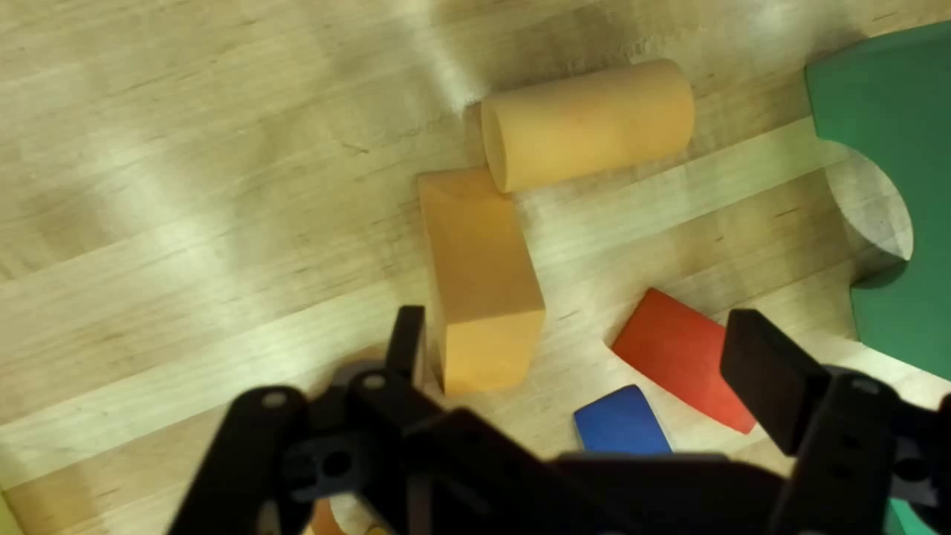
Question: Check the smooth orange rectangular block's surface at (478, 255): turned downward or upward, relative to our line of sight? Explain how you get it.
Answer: Normal (right, down, forward): x=0.07, y=-0.49, z=-0.87
Result: up

